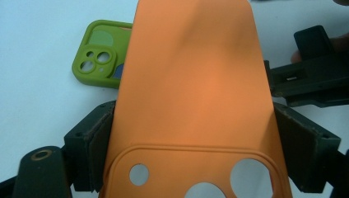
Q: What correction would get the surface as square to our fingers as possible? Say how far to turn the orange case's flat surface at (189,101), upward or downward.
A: turn it 41 degrees downward
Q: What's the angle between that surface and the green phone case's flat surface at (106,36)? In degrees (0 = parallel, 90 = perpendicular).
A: 4 degrees
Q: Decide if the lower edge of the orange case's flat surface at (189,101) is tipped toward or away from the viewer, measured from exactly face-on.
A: toward the viewer
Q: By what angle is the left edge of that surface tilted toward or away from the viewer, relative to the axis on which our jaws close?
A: 1 degree toward the viewer
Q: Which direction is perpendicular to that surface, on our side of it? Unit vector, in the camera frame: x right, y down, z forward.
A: x=0.02, y=-0.40, z=-0.92
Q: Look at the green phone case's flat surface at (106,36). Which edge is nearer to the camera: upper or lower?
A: the lower edge
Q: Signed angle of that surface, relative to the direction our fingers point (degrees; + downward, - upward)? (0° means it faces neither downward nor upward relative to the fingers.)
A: -39
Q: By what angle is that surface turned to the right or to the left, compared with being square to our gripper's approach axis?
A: 7 degrees to the right
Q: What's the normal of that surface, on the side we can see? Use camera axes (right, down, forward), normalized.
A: x=0.09, y=-0.37, z=-0.92
